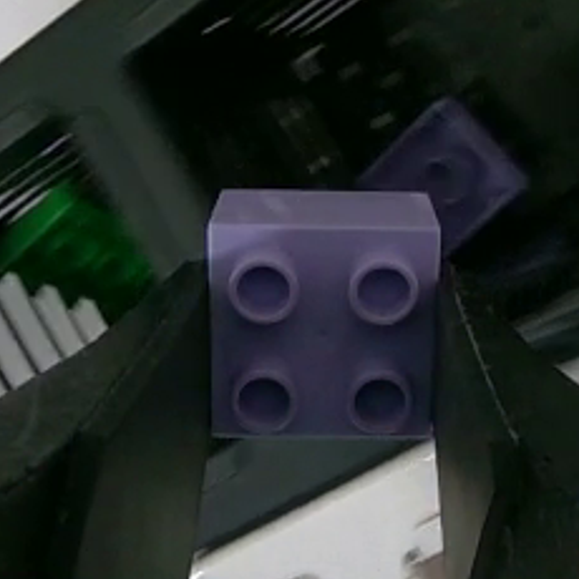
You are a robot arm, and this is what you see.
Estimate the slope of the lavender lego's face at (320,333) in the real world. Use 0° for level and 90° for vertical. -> 18°.
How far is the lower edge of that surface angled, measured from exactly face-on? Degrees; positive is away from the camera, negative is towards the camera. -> 20
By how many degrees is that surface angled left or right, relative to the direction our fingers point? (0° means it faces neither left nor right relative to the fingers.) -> Right by 3°.
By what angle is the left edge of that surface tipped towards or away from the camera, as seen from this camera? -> 0°.
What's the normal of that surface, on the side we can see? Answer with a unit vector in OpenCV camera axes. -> (-0.03, 0.29, -0.96)
